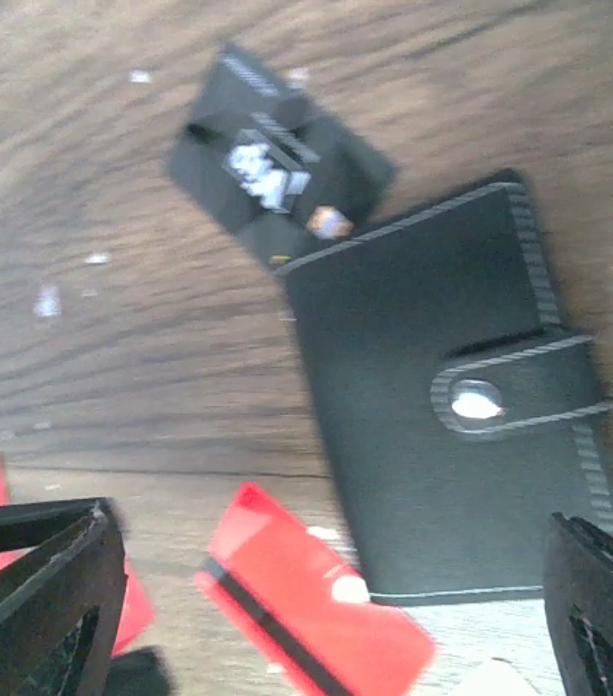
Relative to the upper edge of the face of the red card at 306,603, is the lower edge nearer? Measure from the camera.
no

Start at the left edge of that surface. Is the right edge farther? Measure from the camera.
no

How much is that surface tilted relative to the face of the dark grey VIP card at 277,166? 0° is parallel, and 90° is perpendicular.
0°

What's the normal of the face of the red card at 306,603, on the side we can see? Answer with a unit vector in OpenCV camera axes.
(-0.54, 0.07, -0.84)

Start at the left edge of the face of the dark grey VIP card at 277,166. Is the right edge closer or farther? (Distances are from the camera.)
closer

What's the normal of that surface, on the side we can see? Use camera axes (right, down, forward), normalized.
(-0.54, 0.08, -0.84)

